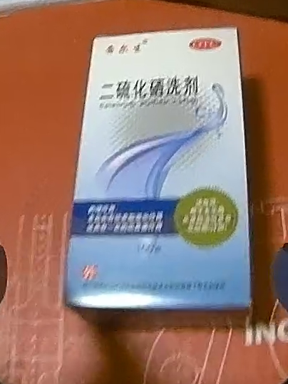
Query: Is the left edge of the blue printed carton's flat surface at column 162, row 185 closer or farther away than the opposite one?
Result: farther away
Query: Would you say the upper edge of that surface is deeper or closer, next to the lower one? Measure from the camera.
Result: deeper
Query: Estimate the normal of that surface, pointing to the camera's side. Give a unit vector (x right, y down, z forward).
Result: (-0.17, -0.41, -0.90)
